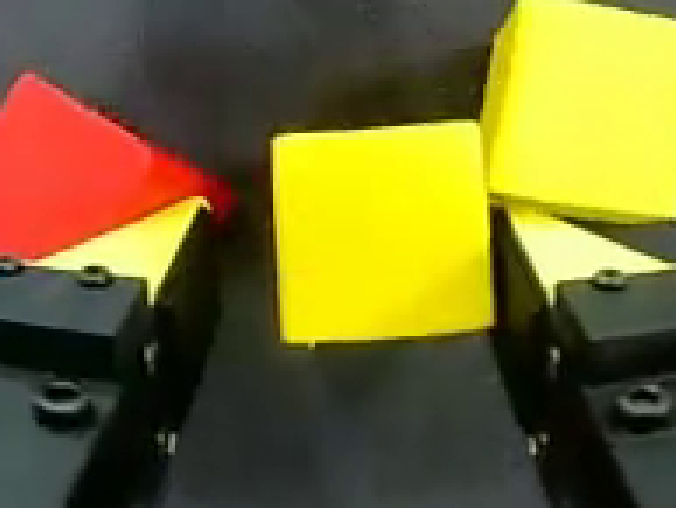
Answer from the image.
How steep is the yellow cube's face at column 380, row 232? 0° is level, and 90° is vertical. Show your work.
Normal (right, down, forward): x=-0.08, y=0.02, z=-1.00
Up: x=-0.06, y=0.05, z=-1.00
Result: 2°
